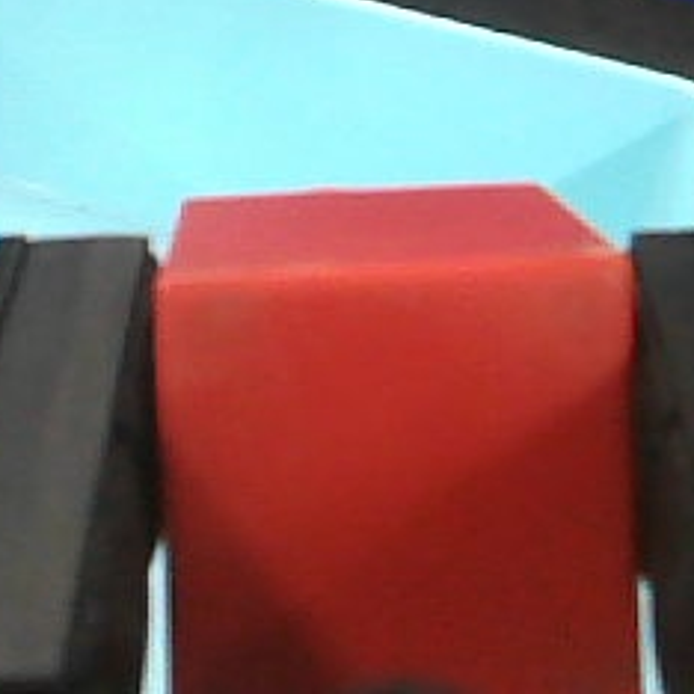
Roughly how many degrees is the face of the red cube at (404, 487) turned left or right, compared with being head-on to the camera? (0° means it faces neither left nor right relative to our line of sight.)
6° right
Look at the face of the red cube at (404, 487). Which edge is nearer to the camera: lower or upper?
Upper
